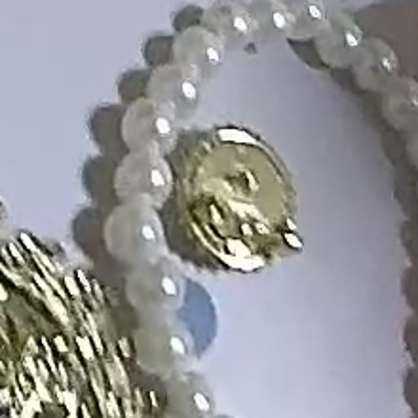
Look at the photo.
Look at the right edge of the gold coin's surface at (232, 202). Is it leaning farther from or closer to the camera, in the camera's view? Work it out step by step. Normal (right, down, forward): x=0.52, y=-0.25, z=-0.82
Result: Farther.
